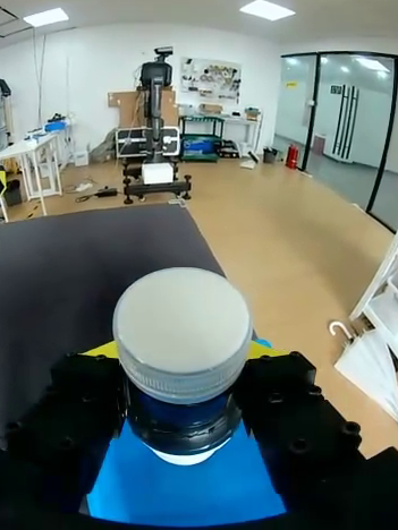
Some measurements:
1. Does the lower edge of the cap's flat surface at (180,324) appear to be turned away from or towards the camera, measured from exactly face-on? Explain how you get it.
Normal (right, down, forward): x=0.02, y=-0.73, z=-0.69
Result: towards
